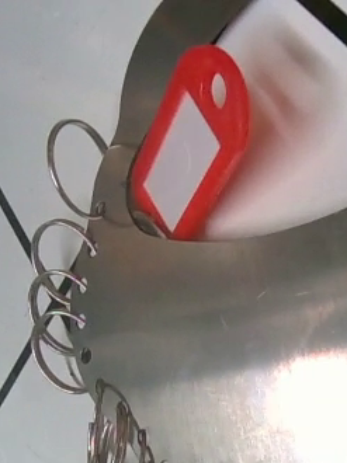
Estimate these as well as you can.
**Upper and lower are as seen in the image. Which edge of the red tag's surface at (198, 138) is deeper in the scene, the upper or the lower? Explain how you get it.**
Normal (right, down, forward): [-0.84, 0.21, -0.50]
Result: the lower edge

